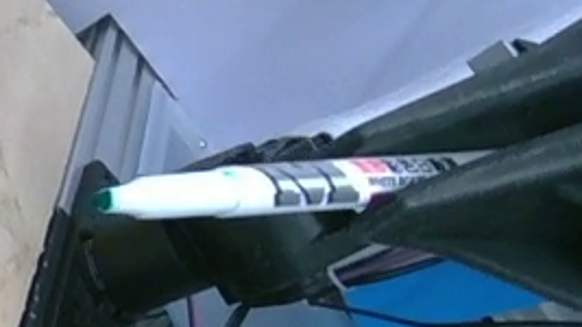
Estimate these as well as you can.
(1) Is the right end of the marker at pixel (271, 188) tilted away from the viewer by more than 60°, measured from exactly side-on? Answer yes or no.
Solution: no
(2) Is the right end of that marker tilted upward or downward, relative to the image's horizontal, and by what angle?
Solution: up by 5°
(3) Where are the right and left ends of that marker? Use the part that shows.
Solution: (485, 168) and (94, 203)
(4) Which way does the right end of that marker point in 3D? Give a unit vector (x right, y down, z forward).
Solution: (0.64, -0.04, 0.77)
